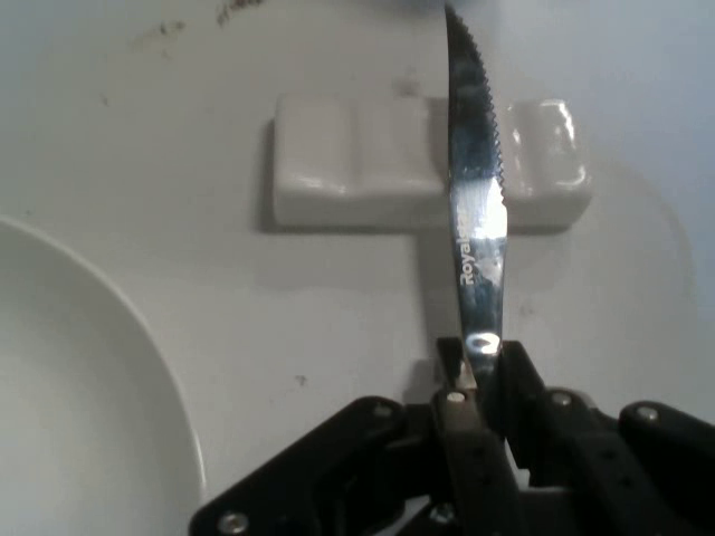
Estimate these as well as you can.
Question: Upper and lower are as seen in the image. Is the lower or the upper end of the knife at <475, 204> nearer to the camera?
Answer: Lower

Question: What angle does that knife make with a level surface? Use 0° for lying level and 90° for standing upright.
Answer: 7 degrees

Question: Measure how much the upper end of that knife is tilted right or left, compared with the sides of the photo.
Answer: 3 degrees left

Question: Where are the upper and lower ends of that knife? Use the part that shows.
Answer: <464, 2> and <487, 394>

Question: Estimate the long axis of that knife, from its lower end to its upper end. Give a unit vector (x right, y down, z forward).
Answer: (-0.01, -0.97, 0.26)

